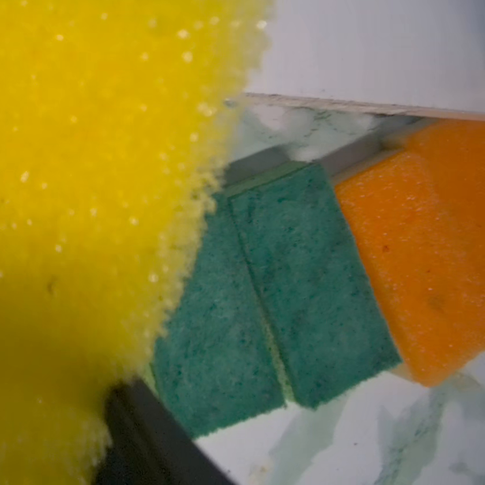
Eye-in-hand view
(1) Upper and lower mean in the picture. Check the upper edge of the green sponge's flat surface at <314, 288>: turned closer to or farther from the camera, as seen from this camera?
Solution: closer to the camera
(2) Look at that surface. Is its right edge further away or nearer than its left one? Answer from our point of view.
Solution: further away
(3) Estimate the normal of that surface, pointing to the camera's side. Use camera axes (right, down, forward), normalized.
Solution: (0.67, 0.10, -0.74)
